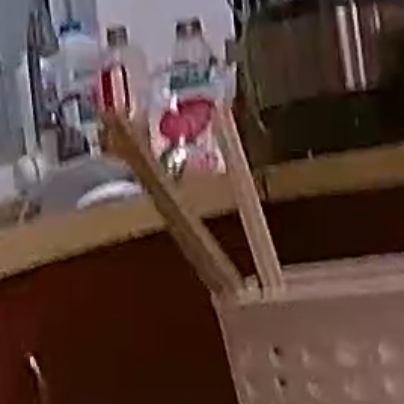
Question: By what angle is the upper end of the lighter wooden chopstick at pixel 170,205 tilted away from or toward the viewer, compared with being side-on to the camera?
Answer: Toward the viewer by 4°

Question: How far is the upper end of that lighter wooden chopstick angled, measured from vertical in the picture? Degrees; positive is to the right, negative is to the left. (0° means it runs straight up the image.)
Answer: -34

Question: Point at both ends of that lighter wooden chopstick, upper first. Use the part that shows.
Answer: 109,115 and 232,295

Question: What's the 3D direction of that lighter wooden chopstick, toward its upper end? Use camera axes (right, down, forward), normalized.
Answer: (-0.57, -0.82, -0.09)

